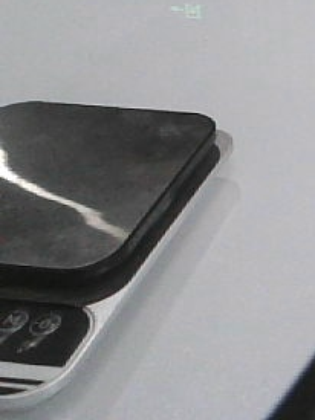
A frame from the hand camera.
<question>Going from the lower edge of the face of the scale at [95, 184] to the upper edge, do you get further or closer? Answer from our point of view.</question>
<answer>Further.</answer>
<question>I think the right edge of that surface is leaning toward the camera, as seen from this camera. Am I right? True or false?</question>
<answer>True.</answer>
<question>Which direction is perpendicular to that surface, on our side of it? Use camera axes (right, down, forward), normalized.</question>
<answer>(-0.14, -0.82, -0.56)</answer>
